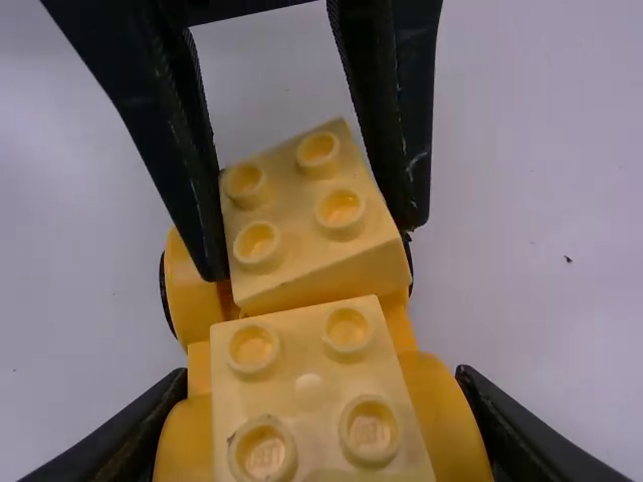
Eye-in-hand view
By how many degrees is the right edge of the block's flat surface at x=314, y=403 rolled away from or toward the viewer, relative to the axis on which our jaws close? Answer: toward the viewer by 2°
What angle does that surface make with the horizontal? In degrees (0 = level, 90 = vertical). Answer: 0°
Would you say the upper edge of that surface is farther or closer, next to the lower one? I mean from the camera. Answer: farther
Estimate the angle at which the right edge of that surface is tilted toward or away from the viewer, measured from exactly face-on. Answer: toward the viewer by 3°
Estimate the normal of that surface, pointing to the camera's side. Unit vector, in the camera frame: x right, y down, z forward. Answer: (-0.04, -0.61, -0.79)
